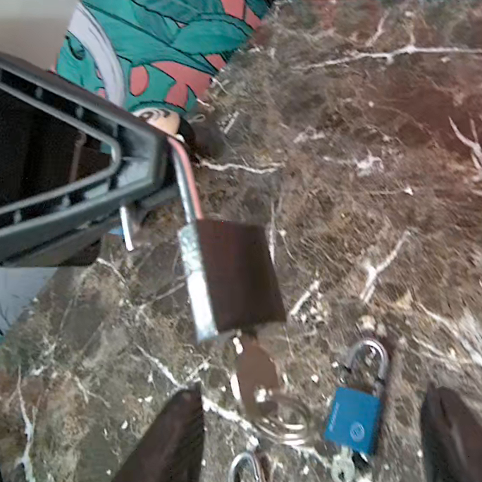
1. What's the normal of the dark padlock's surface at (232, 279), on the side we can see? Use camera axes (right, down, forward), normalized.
(0.52, -0.36, -0.78)
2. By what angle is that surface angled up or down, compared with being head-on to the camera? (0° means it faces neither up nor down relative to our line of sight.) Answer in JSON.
{"direction": "up", "degrees": 21}
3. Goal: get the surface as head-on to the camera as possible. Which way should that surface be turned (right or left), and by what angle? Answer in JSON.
{"turn": "left", "degrees": 32}
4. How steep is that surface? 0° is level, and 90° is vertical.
68 deg
